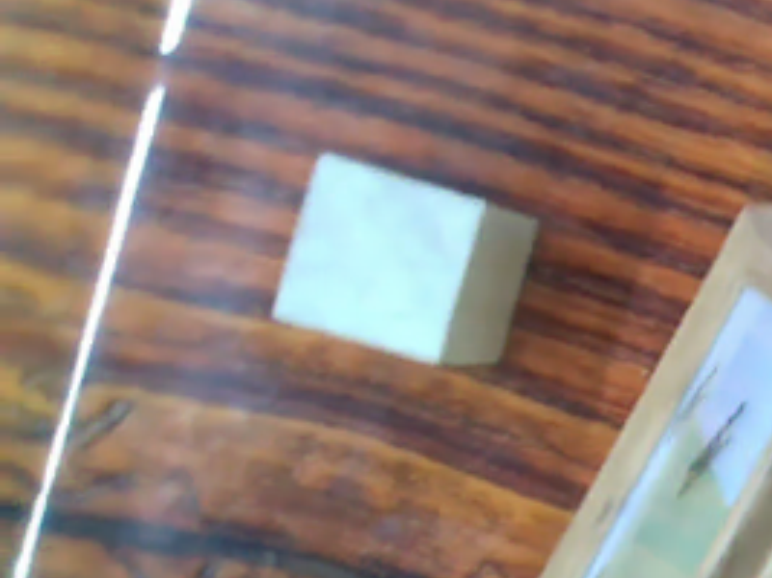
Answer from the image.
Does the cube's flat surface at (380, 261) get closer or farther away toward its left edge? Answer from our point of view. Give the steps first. Normal (right, down, forward): x=-0.35, y=-0.04, z=-0.94
Result: farther away
